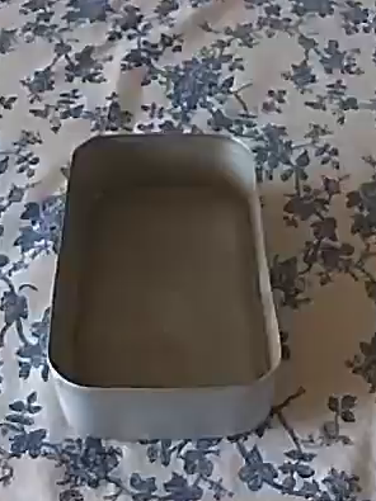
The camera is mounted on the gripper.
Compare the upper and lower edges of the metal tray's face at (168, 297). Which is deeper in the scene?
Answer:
The upper edge
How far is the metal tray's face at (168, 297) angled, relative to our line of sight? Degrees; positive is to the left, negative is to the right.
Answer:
2
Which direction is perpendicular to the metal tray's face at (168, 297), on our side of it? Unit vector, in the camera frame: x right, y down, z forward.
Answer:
[-0.01, -0.66, -0.75]
